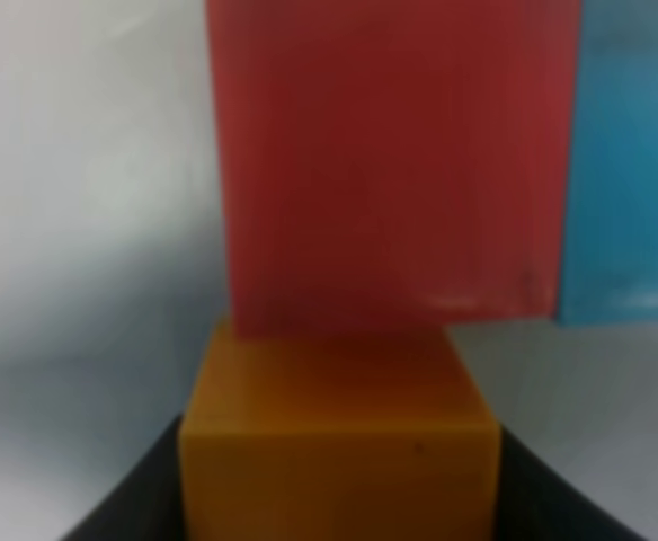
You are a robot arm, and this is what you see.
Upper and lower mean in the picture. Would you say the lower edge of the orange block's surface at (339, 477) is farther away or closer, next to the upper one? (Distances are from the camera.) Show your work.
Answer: Normal (right, down, forward): x=0.07, y=0.23, z=-0.97
Result: Farther away.
